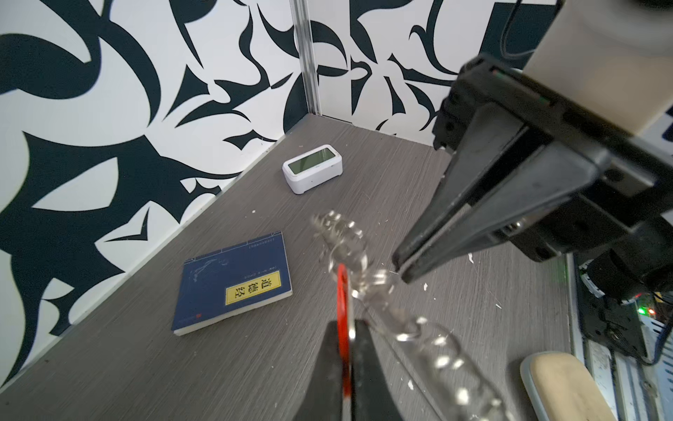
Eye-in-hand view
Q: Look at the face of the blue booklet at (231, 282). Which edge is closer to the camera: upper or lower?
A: lower
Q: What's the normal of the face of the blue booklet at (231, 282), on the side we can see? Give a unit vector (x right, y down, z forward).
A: x=-0.07, y=-0.69, z=-0.72
